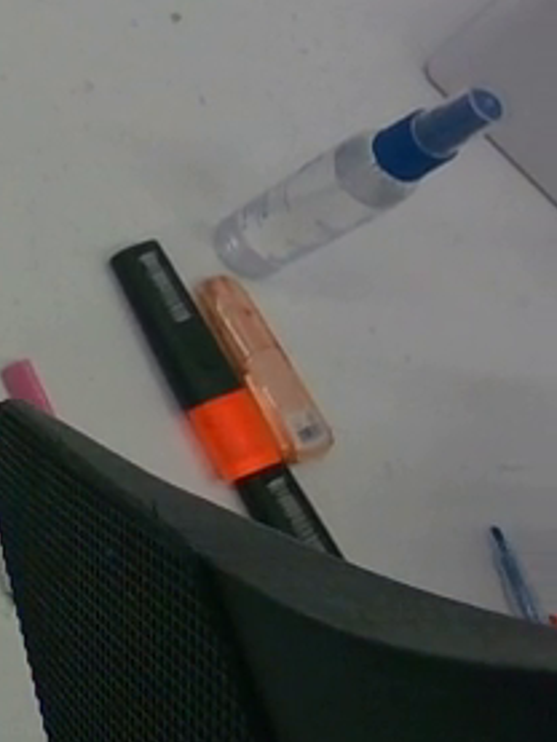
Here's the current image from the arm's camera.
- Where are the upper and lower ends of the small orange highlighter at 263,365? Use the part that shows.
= 210,276 and 317,457
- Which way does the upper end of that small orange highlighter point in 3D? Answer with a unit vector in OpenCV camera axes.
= x=-0.46, y=-0.88, z=0.08
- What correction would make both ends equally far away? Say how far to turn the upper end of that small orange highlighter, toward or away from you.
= Turn it toward me by 5 deg.
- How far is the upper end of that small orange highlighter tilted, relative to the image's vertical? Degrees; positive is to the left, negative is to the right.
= 31
